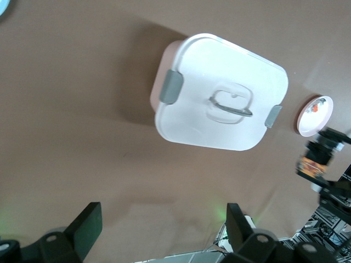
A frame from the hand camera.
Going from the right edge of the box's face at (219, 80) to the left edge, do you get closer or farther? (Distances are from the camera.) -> closer
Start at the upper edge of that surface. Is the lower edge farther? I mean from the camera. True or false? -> true
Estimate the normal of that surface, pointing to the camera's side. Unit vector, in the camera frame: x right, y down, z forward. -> x=0.38, y=0.45, z=-0.81
